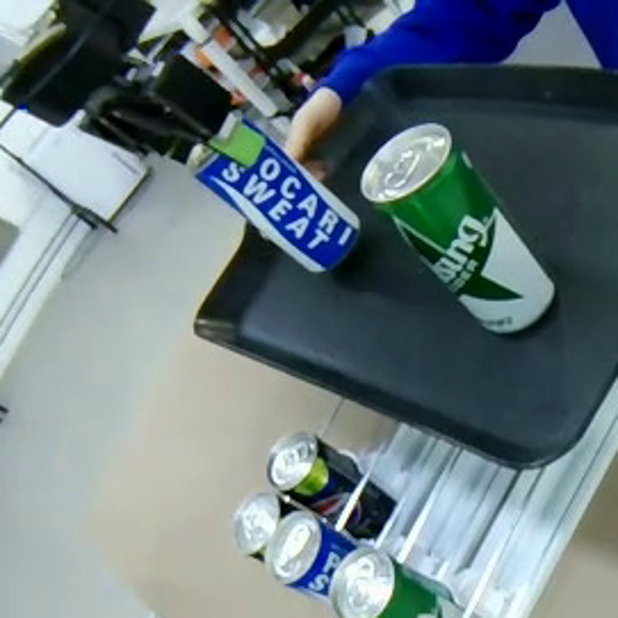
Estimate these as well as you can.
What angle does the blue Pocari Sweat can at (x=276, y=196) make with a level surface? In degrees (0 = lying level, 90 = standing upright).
84°.
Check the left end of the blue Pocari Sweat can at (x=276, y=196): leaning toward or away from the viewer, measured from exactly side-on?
Toward.
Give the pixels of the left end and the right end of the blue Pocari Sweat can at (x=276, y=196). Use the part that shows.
(x=207, y=137) and (x=345, y=255)
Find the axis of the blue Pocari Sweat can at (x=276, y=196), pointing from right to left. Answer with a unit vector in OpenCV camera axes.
(-0.63, -0.47, -0.62)
